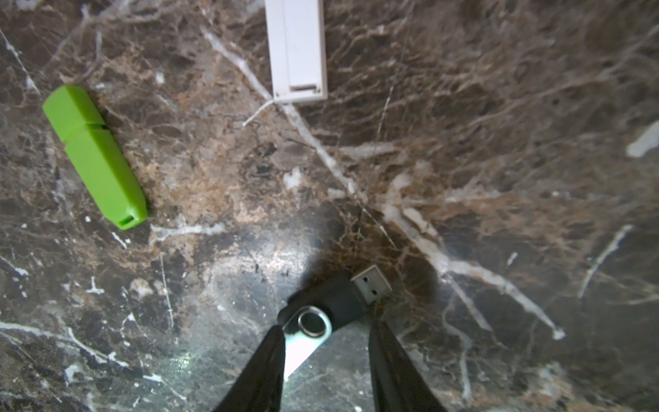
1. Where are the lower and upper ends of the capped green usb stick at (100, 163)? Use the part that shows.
(135, 226) and (57, 85)
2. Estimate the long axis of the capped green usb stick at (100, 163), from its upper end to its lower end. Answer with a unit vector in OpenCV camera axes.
(0.41, 0.90, 0.16)
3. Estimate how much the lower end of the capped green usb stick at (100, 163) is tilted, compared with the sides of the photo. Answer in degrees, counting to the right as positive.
29
